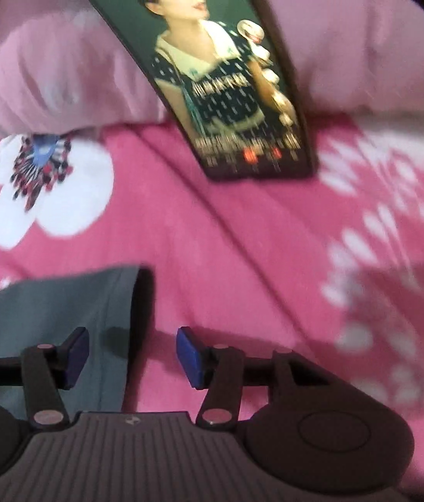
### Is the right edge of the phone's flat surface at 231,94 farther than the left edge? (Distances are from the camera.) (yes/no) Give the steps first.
Normal (right, down, forward): x=-0.30, y=0.79, z=-0.53
Result: No

